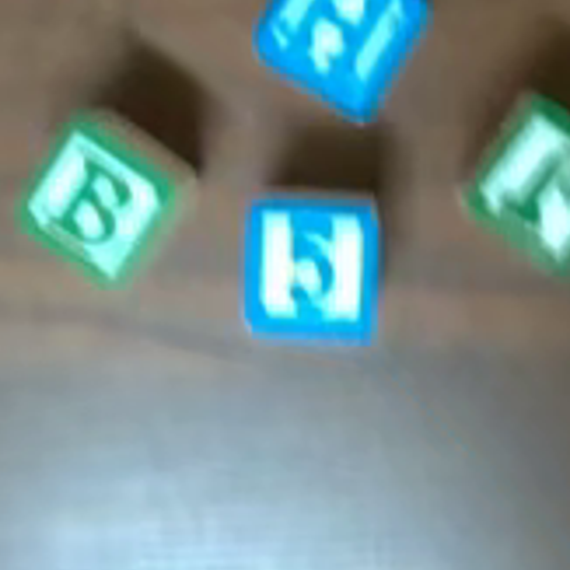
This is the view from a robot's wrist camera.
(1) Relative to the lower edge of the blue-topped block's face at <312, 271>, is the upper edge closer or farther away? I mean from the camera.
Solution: closer
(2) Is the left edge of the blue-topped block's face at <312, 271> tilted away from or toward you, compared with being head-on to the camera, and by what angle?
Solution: away from me by 4 degrees
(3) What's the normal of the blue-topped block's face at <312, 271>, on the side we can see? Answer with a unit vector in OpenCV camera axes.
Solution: [-0.10, 0.17, -0.98]
